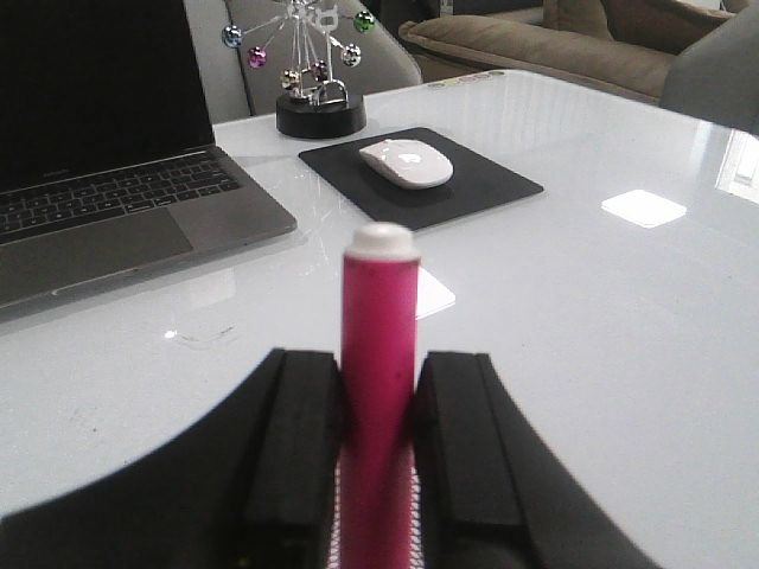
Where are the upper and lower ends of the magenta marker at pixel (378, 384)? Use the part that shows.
(378, 223) and (377, 568)
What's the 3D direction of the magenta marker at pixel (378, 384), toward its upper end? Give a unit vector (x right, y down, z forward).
[0.00, -0.96, -0.26]
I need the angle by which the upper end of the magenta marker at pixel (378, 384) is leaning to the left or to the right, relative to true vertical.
0 degrees
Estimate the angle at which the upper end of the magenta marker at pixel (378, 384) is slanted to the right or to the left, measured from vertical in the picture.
0 degrees
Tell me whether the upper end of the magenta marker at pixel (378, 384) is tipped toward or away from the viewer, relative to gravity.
away
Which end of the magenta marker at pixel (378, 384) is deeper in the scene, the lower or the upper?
lower
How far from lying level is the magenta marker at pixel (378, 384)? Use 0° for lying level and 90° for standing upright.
71 degrees
